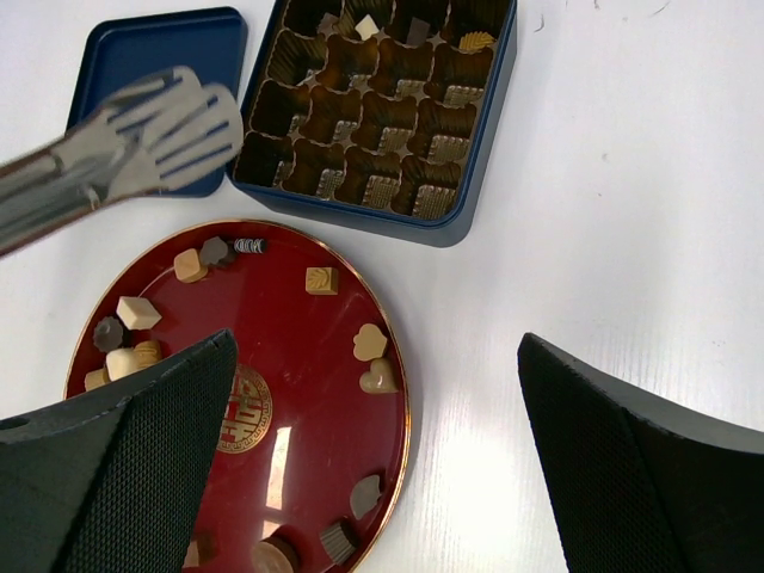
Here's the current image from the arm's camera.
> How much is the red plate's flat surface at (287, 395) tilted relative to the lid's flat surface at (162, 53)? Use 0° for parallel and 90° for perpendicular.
0 degrees
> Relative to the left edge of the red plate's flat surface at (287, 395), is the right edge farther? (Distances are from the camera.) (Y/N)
N
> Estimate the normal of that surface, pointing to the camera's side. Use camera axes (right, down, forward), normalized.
(-0.28, -0.16, -0.95)
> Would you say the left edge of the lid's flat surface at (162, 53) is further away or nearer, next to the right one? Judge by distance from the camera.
Further away
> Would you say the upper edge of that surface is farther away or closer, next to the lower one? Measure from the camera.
Farther away
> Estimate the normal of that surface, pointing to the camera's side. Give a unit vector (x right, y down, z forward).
(-0.27, -0.16, -0.95)
